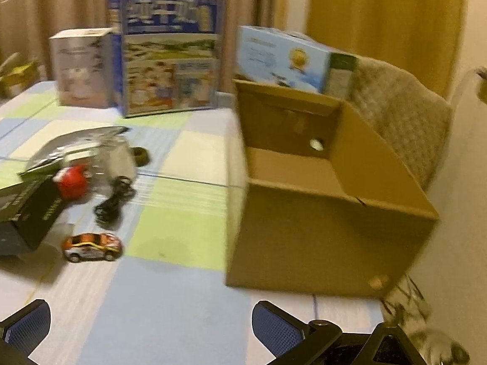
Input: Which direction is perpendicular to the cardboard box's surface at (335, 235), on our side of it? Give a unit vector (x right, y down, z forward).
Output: [0.04, 0.53, -0.85]
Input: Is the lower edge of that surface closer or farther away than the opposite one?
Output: Farther away.
